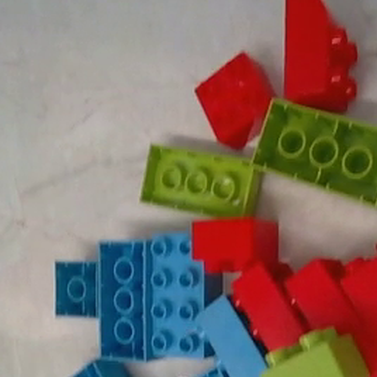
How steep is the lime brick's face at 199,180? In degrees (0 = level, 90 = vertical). 2 deg.
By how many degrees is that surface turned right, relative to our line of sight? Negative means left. -32
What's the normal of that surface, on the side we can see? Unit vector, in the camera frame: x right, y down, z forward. [-0.54, -0.10, -0.84]
